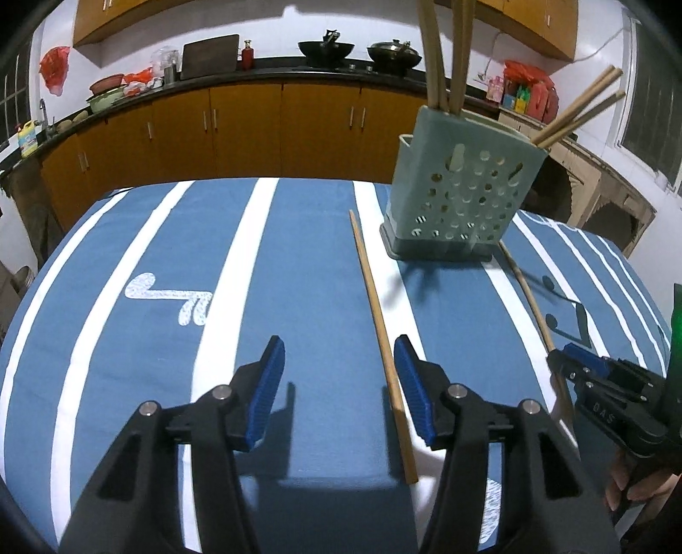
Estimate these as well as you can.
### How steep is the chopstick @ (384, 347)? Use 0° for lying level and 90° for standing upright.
0°.

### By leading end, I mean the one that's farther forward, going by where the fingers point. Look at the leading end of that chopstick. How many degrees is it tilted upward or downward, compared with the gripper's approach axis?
Upward by 32°.

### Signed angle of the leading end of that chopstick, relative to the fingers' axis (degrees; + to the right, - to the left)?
-7

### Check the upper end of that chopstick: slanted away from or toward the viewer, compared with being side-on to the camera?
Away from the viewer.

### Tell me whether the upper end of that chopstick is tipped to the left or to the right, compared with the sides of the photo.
To the left.

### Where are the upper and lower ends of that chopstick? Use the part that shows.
(350, 210) and (412, 484)

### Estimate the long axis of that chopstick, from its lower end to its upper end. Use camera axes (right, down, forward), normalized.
x=-0.11, y=-0.72, z=0.68

